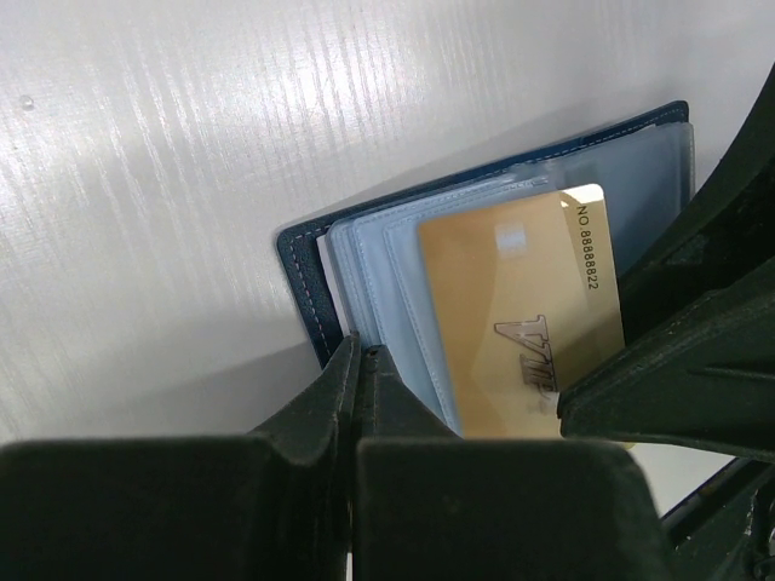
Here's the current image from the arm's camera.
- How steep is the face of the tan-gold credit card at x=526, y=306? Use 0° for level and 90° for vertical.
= 37°
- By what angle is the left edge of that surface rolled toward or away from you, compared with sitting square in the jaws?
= 9° away
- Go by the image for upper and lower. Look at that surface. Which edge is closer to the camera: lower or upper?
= upper
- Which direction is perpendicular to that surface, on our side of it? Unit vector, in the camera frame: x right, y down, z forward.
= x=-0.17, y=0.27, z=-0.95
